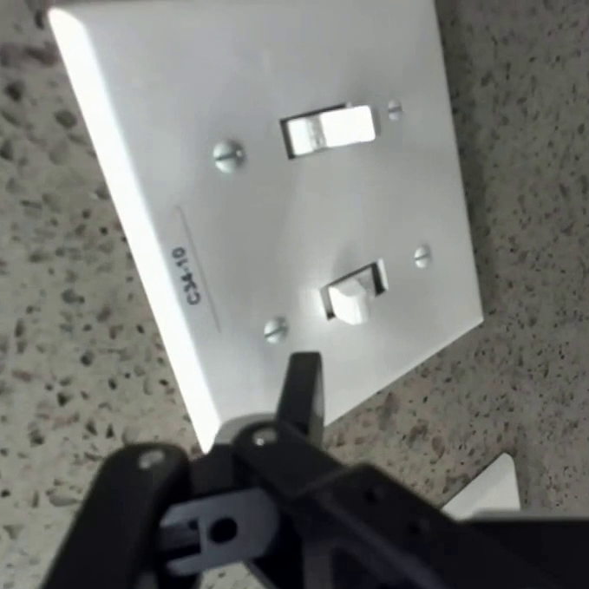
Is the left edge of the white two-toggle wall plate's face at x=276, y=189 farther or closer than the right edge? Closer
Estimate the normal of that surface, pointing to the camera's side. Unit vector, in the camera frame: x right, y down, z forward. x=0.62, y=0.09, z=-0.78
